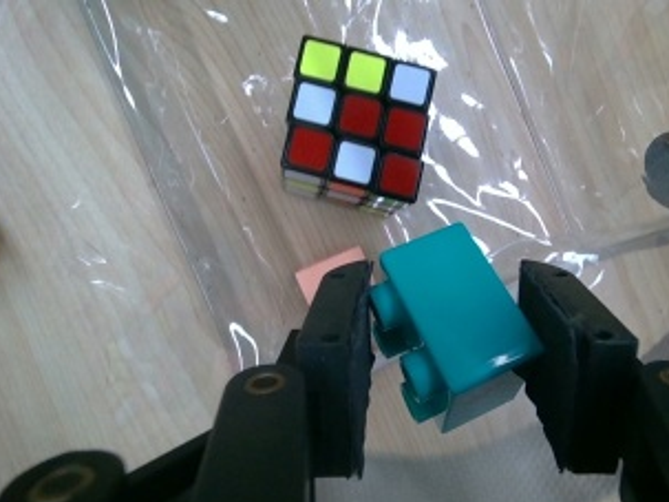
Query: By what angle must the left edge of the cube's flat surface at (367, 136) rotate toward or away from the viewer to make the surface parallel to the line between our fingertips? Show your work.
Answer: Normal (right, down, forward): [0.04, -0.05, -1.00]
Line between the fingertips: [0.99, 0.00, -0.14]
Result: Turn it away from the viewer by 11°.
